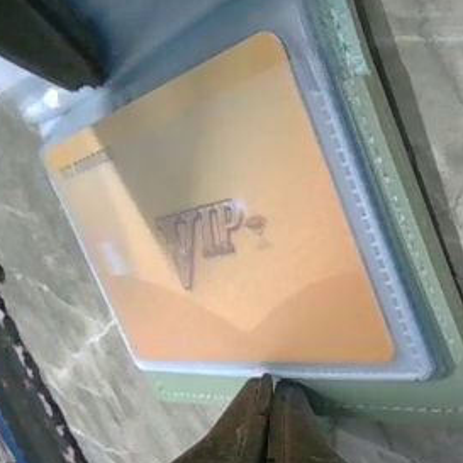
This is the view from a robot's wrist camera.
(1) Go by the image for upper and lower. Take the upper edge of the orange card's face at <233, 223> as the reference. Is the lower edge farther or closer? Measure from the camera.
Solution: Farther
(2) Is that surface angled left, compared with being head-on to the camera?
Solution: Yes
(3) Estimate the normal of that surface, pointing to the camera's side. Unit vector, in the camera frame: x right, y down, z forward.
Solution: (-0.71, 0.35, -0.62)
